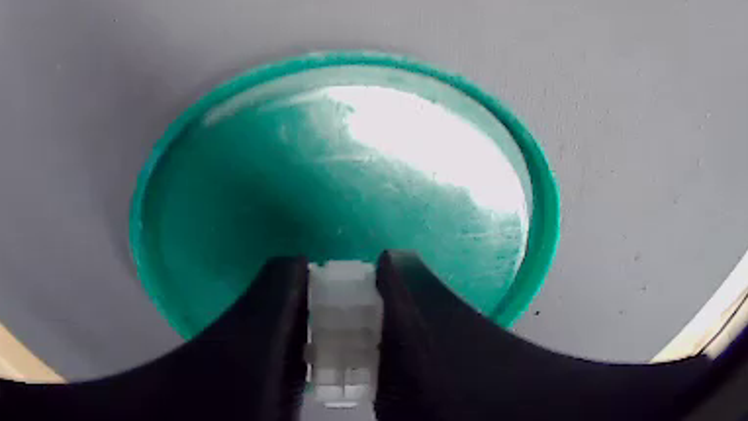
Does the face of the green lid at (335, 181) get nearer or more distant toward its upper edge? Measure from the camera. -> Nearer
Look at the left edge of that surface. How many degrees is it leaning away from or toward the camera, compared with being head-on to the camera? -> Toward the camera by 1°
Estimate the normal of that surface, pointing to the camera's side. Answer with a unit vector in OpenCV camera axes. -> x=0.09, y=0.31, z=-0.95
